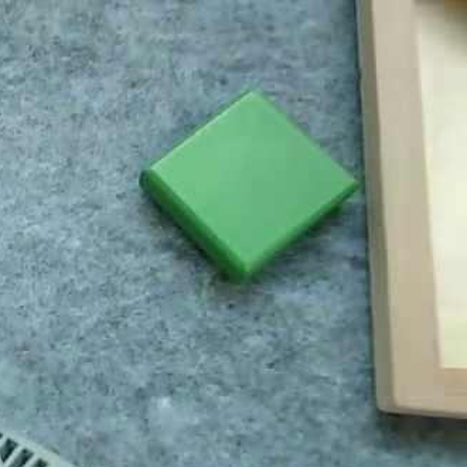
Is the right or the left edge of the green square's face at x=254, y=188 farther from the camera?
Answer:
Right
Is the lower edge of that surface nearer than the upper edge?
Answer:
Yep
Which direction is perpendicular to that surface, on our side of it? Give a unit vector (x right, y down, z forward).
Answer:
(0.22, -0.39, -0.89)
